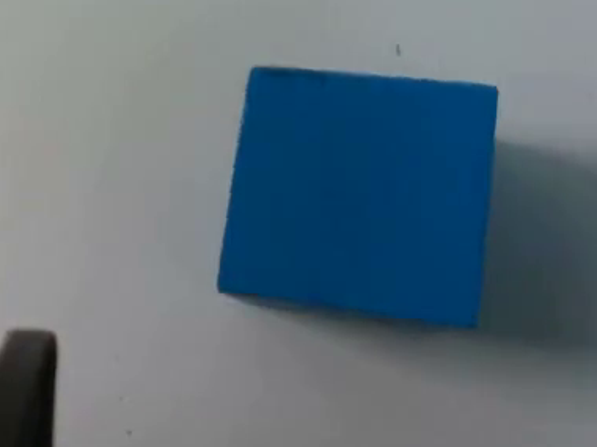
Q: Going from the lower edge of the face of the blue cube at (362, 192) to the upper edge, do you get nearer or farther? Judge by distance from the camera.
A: Farther.
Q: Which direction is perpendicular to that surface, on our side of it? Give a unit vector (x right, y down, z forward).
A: x=-0.05, y=-0.15, z=-0.99
